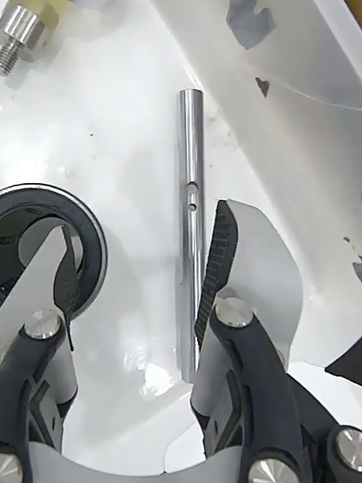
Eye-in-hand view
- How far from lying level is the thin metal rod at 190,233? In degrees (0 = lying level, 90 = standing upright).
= 1°
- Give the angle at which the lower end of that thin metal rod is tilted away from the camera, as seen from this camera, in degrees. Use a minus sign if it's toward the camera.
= 2
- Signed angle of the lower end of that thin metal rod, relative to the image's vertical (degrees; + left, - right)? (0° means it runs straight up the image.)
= 1
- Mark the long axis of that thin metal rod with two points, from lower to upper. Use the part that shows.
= 187,381 and 192,88
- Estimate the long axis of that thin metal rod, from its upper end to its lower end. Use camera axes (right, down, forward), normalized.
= (-0.02, 1.00, 0.05)
